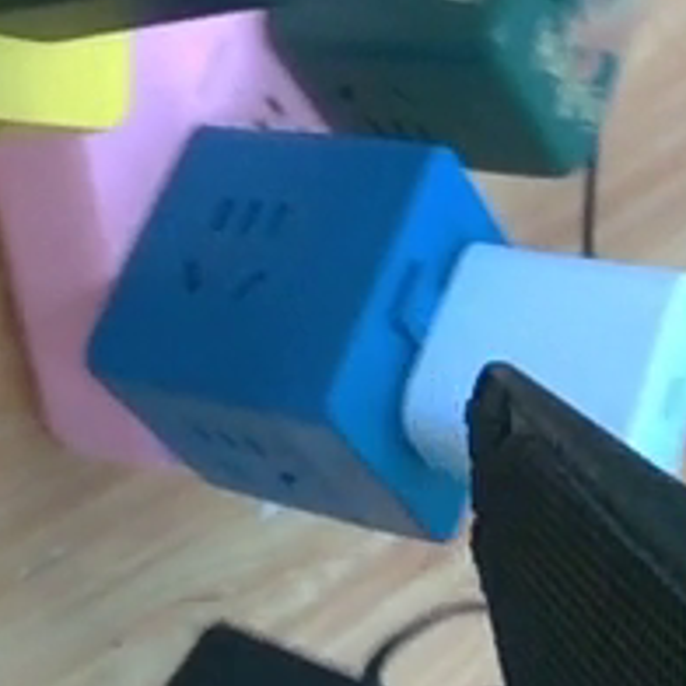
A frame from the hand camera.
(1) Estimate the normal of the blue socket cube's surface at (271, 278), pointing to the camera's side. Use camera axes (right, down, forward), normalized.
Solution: [-0.42, -0.43, -0.80]
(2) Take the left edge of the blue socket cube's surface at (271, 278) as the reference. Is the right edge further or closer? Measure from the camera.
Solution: Closer
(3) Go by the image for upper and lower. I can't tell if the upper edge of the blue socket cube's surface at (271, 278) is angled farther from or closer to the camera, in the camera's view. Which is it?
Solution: Farther from the camera
